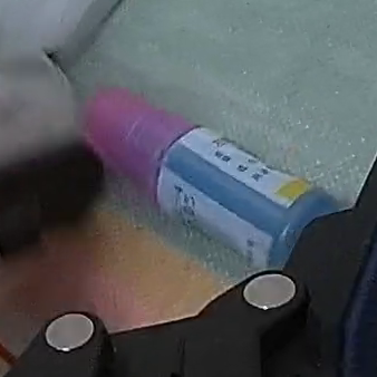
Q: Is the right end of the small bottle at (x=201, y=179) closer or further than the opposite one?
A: Closer.
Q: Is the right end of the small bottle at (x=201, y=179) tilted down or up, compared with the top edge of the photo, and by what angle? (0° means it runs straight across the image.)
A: 32° down.
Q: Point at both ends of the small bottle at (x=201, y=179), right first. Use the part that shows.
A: (x=319, y=248) and (x=88, y=104)
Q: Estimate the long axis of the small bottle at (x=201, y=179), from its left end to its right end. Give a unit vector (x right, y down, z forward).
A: [0.68, 0.41, -0.60]
